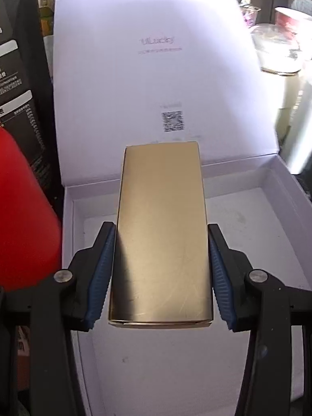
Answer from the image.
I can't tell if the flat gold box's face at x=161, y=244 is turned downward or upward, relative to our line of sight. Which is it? up
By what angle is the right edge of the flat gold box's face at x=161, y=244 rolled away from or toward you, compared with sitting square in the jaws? 7 degrees toward
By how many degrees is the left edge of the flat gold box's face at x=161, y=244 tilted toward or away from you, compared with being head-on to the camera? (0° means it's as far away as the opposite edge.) 5 degrees away
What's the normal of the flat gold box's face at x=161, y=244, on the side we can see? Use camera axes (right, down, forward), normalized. [-0.11, -0.45, -0.88]
